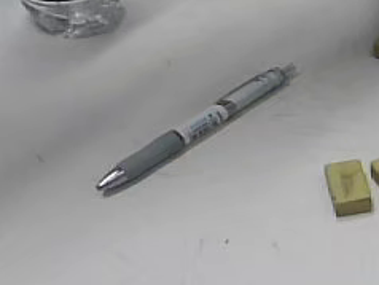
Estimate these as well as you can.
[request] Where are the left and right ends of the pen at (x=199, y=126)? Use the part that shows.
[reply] (x=99, y=191) and (x=293, y=64)
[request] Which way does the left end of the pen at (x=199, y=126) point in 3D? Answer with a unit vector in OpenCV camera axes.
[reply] x=-0.74, y=0.54, z=-0.40
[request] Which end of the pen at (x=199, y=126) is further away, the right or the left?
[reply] Right.
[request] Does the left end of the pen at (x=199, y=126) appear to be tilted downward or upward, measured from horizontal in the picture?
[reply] Down.
